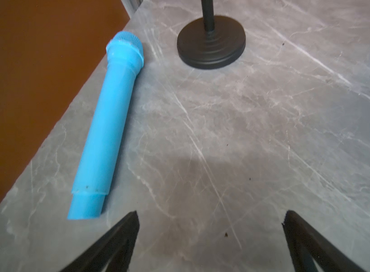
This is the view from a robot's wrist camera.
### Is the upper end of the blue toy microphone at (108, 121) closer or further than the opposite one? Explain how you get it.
Ends: upper (131, 33); lower (82, 219)
Axis, lower to upper (right, down, forward): x=0.05, y=-0.92, z=0.38
Result: further

